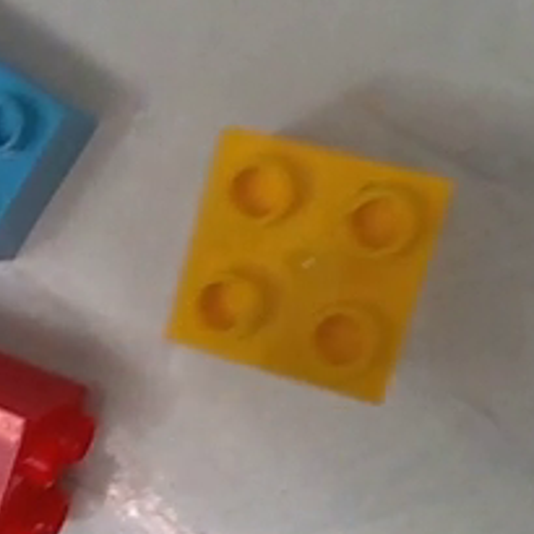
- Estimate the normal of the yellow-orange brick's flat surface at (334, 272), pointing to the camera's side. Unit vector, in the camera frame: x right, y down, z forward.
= x=-0.10, y=0.03, z=-0.99
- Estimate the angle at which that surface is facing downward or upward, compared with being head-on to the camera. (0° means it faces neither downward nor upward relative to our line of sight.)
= 2 degrees down
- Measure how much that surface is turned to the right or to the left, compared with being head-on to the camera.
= 2 degrees left
